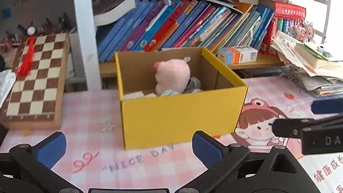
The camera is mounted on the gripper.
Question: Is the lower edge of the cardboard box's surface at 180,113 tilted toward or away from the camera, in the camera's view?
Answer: away

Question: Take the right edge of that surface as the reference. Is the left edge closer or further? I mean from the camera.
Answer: closer

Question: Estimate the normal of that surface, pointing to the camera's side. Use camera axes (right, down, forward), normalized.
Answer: (0.27, 0.57, -0.78)

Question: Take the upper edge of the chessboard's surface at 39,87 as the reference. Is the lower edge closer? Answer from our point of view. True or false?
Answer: true

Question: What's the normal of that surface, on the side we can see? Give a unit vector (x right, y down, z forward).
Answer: (0.17, -0.51, -0.84)

